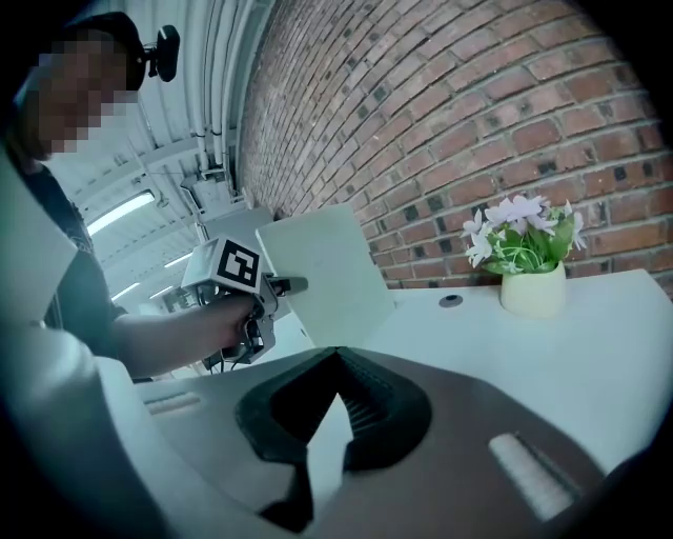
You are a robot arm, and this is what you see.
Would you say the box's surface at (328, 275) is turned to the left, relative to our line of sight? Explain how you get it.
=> Normal (right, down, forward): (0.49, -0.08, -0.87)
Result: No.
